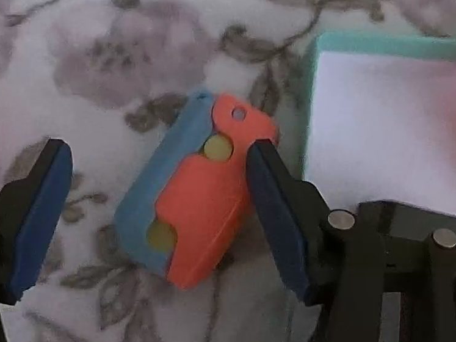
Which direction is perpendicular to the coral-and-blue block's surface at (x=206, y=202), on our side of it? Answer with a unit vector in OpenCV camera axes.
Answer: (0.02, -0.16, -0.99)
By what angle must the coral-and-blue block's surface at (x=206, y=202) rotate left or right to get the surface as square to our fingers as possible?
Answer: turn it right by 13 degrees
